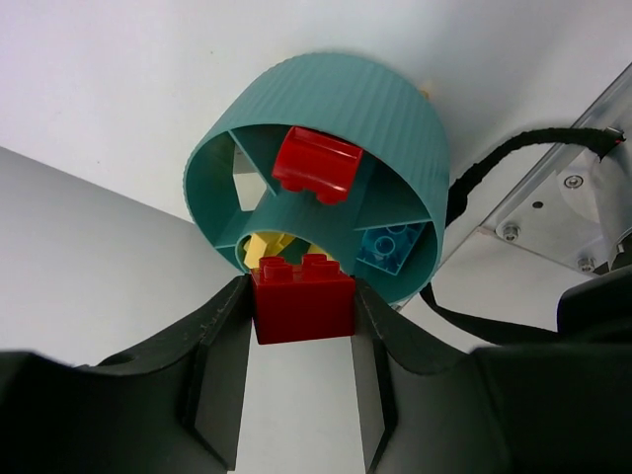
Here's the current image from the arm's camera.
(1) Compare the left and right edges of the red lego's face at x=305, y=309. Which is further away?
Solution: Right.
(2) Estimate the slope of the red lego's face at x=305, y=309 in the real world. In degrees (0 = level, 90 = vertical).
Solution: 49°.
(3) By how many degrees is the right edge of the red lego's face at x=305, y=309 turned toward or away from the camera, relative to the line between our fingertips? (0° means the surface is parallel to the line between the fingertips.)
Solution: Away by 12°.
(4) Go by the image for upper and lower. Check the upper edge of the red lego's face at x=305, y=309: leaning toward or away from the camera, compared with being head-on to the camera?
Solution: Toward.
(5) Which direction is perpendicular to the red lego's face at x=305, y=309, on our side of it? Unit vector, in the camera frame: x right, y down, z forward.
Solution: x=0.20, y=0.17, z=-0.96
